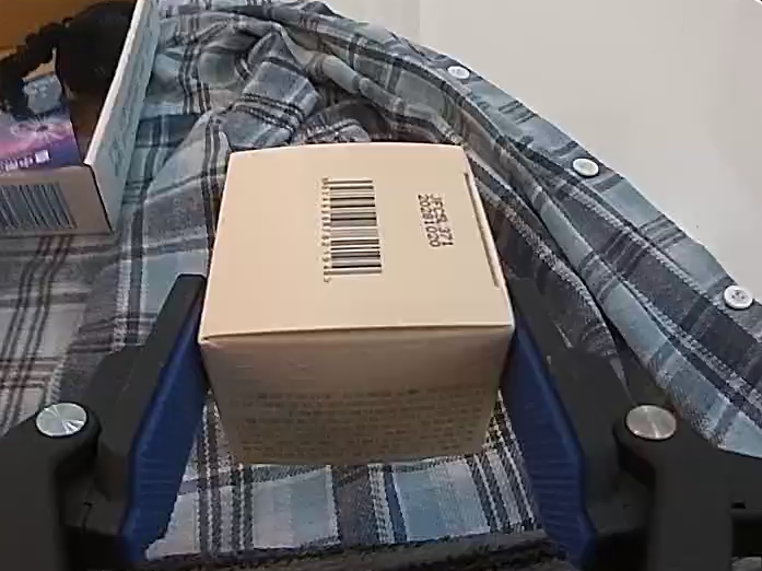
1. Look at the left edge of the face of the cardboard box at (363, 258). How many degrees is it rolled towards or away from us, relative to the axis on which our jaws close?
2 deg away
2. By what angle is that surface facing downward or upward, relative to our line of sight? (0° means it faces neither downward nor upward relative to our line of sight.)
43 deg up
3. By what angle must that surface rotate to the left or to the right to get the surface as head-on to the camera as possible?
turn it 1 deg right
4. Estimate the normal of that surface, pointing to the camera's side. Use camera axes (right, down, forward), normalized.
(0.00, -0.66, -0.75)
